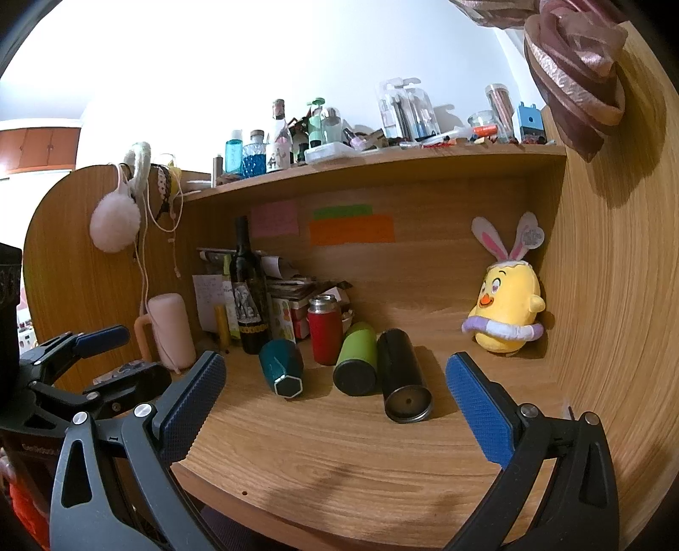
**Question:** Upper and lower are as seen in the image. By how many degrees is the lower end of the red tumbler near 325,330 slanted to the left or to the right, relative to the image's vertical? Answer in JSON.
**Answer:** {"direction": "right", "degrees": 4}

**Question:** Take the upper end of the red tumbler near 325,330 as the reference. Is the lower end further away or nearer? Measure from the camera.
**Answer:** further away

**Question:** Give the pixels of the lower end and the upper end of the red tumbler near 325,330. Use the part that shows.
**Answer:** 328,365 and 323,294

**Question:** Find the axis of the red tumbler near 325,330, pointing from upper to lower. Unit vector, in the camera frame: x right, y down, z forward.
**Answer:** [0.05, 0.99, 0.13]

